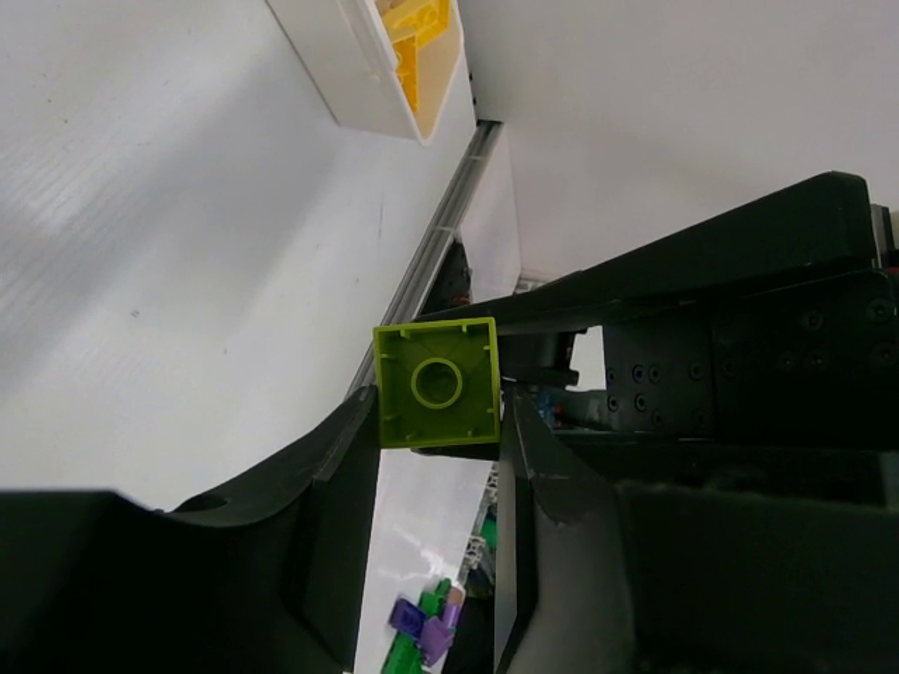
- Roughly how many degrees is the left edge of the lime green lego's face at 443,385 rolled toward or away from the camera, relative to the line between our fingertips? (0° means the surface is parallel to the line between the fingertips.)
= 5 deg away.
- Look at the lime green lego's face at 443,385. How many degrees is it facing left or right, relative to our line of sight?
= 6 deg left.
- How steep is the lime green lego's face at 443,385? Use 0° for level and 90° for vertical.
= 77 deg.
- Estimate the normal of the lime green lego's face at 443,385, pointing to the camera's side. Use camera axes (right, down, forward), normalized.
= [-0.09, -0.12, -0.99]
